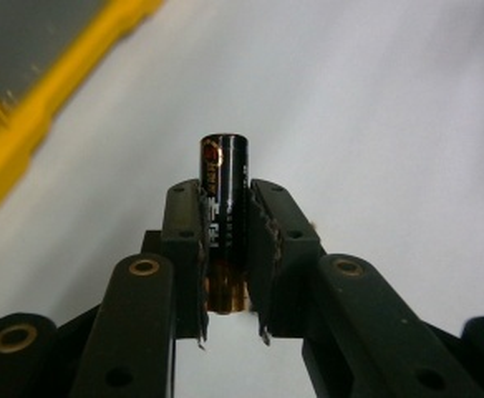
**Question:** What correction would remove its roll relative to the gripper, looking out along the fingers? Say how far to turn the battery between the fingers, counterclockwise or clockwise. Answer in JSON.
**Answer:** {"turn": "clockwise", "degrees": 2}

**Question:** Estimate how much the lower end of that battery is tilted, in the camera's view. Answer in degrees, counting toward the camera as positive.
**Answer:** 8

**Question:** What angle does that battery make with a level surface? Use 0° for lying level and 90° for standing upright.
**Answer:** 10 deg

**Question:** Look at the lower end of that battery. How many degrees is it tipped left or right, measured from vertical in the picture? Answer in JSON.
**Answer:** {"direction": "right", "degrees": 3}

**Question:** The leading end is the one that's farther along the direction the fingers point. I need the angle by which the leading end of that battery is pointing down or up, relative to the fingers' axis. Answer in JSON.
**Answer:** {"direction": "up", "degrees": 61}

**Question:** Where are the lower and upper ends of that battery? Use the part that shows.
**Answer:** <232, 312> and <223, 134>

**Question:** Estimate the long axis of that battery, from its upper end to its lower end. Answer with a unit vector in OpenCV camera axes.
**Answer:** x=0.06, y=0.98, z=-0.19

